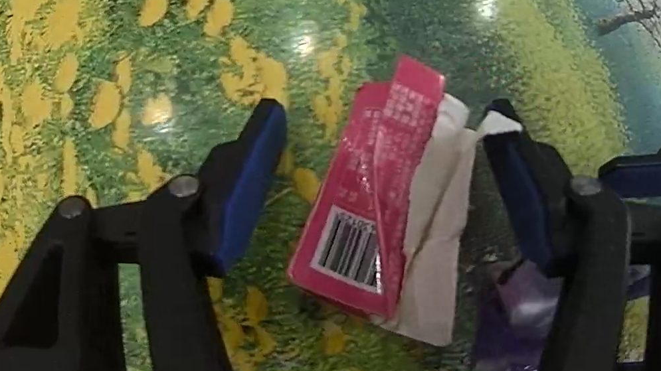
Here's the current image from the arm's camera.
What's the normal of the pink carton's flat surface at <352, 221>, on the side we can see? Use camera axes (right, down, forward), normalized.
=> (-0.12, -0.20, -0.97)
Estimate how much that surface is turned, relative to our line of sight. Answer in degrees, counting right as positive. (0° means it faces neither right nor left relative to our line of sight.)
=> -4
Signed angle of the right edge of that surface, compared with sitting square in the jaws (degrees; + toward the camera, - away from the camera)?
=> 1
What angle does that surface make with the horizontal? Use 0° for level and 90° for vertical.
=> 8°
